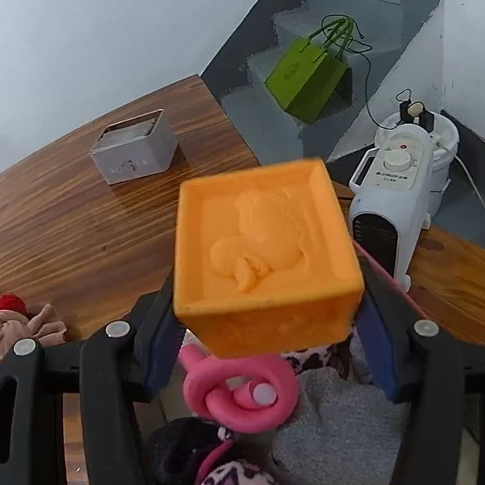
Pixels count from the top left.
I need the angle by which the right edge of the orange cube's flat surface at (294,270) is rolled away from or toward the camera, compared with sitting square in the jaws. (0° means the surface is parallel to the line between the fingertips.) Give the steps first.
Normal (right, down, forward): x=-0.18, y=-0.54, z=-0.82
Line between the fingertips: x=1.00, y=0.01, z=-0.08
Result: toward by 7°

